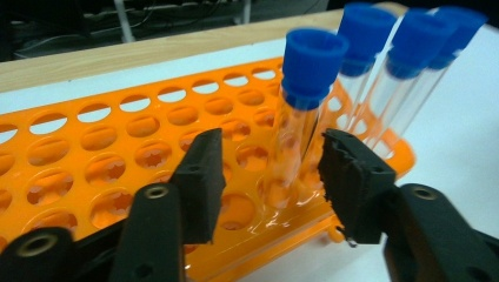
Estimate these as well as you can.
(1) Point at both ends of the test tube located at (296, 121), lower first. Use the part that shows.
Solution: (272, 207) and (321, 29)
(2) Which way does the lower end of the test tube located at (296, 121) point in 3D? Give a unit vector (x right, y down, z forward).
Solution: x=-0.05, y=0.64, z=0.77
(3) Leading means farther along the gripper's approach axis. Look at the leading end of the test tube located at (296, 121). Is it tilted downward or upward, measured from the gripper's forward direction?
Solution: Down.
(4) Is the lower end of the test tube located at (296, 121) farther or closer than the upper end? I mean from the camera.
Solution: Farther.
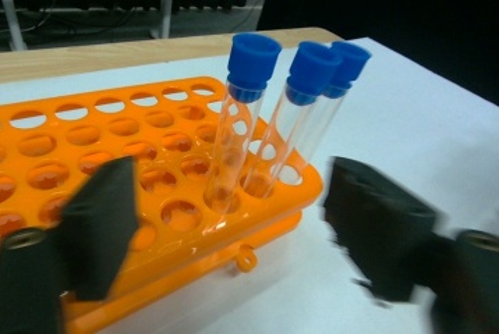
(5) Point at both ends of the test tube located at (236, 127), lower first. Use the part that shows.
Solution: (214, 211) and (261, 34)
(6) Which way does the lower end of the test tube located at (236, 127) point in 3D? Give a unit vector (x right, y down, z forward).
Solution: x=-0.23, y=0.69, z=0.68
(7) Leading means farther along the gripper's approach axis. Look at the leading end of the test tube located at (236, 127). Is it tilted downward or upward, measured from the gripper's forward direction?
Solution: Down.
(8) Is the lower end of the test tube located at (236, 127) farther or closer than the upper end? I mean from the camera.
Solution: Farther.
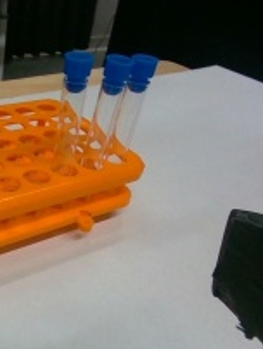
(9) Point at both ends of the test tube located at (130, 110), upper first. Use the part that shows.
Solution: (146, 54) and (114, 161)
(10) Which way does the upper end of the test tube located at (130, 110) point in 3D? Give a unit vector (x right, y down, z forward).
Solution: x=0.27, y=-0.87, z=-0.41
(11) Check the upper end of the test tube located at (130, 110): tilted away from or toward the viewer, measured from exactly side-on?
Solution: Toward.
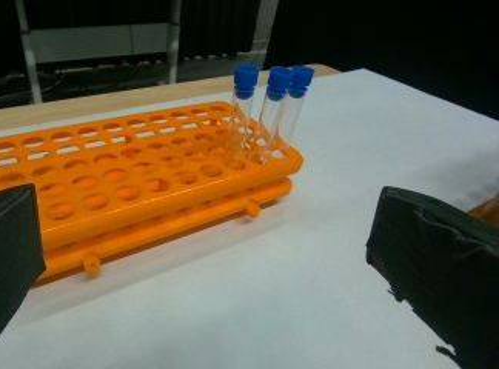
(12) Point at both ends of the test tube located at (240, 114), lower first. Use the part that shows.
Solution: (233, 161) and (248, 64)
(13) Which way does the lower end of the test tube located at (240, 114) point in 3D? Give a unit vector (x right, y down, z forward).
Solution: x=-0.15, y=0.76, z=0.63
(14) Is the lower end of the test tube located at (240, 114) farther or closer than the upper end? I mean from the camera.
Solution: Farther.
